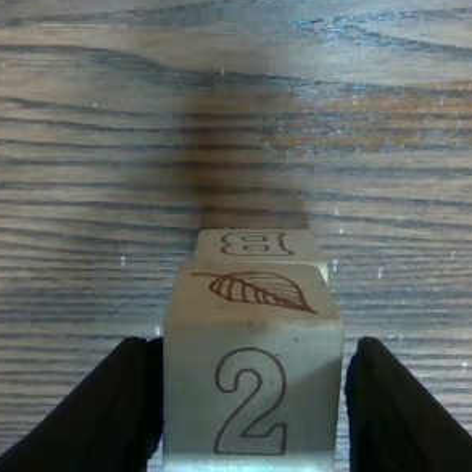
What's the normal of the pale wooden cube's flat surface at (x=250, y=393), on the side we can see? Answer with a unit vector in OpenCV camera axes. (0.01, 0.21, -0.98)
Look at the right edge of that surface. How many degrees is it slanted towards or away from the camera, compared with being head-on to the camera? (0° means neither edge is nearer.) 2° away from the camera
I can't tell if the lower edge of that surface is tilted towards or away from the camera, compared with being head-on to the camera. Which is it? away from the camera
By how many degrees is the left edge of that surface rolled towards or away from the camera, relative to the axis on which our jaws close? 1° towards the camera
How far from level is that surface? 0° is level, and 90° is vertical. 3°
